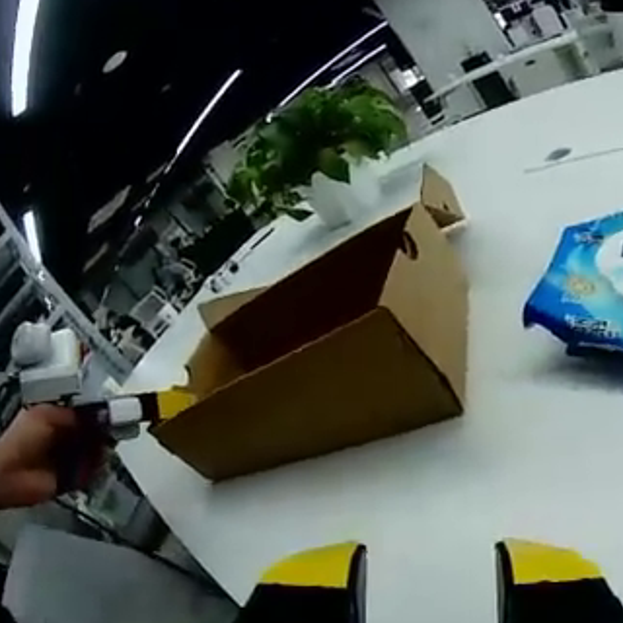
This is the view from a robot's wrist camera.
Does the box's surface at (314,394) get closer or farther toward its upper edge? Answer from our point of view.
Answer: Closer.
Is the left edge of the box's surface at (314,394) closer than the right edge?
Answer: No.
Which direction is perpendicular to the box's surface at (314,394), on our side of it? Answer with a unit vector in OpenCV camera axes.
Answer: (-0.30, 0.58, -0.76)
